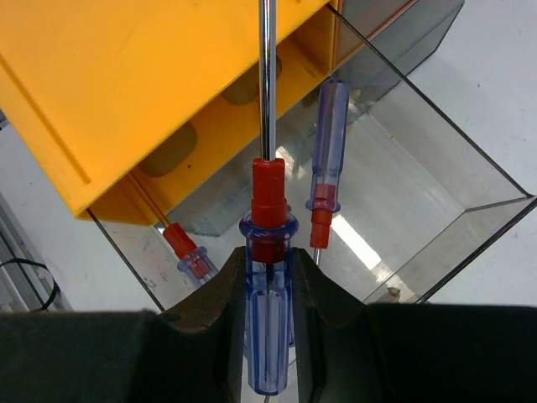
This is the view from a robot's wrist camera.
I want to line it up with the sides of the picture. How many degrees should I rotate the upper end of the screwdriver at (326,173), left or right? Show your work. Ends: upper (336,77); lower (316,264)
Result: Turn it left by 6 degrees
